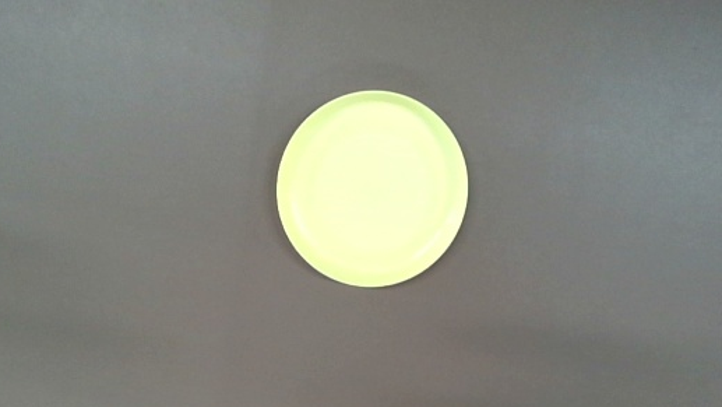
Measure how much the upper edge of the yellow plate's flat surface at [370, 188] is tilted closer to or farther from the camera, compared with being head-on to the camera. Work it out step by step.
Normal (right, down, forward): x=0.00, y=0.07, z=-1.00
Result: 3° closer.
